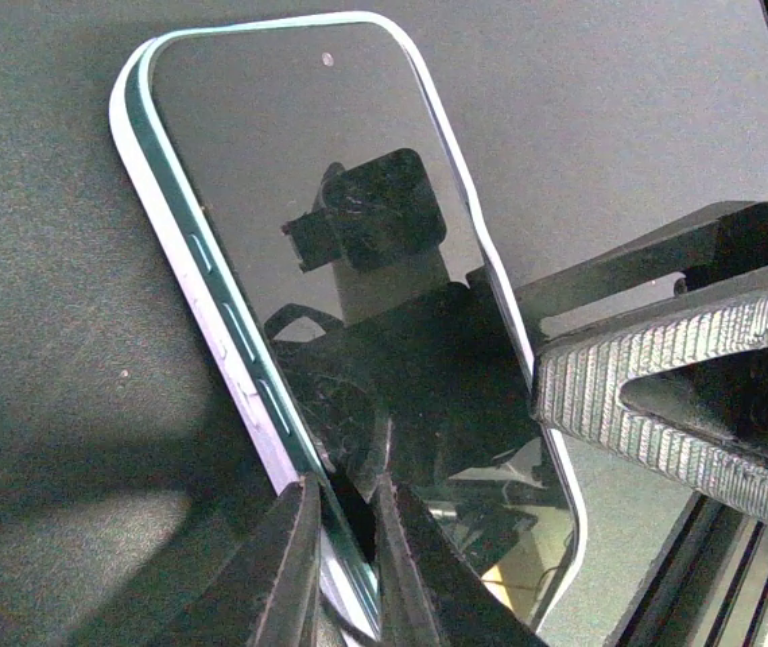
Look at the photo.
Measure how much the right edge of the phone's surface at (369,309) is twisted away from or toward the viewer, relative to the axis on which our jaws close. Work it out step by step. Normal (right, down, forward): x=0.67, y=-0.15, z=-0.73
Line between the fingertips: x=1.00, y=0.00, z=0.06
Result: Away by 39 deg
